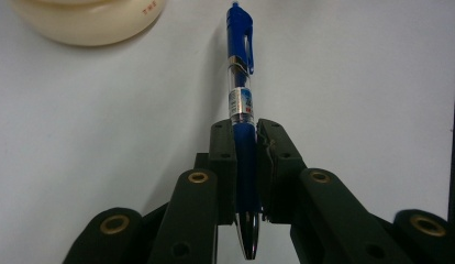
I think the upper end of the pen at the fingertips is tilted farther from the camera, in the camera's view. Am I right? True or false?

True.

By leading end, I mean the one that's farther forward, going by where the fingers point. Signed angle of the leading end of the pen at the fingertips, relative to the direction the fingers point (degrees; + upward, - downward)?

45

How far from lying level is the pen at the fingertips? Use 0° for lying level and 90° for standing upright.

7 degrees.

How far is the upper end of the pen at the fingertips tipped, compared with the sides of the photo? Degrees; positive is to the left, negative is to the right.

3

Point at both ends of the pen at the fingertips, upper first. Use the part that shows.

(236, 2) and (249, 259)

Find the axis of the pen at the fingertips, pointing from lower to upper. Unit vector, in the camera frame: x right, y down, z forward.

(-0.01, -0.88, 0.47)

